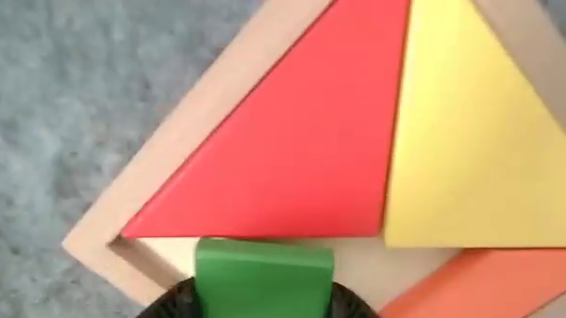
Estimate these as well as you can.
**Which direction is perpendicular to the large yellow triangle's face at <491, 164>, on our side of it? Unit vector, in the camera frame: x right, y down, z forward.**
(-0.03, 0.30, -0.95)

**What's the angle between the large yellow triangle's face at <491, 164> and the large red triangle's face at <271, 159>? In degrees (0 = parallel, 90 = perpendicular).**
2°.

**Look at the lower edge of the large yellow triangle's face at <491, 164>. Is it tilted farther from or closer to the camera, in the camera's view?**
Farther from the camera.

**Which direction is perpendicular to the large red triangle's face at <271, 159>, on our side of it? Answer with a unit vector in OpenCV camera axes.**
(0.01, 0.32, -0.95)

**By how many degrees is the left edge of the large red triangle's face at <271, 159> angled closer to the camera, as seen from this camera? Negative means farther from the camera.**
-1

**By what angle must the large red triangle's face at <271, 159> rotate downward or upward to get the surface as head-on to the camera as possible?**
Turn it 19° upward.

